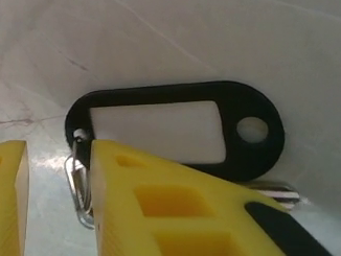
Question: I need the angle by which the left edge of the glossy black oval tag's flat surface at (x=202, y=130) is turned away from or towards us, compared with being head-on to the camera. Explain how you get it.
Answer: Normal (right, down, forward): (-0.20, 0.44, -0.87)
Result: Away by 9°

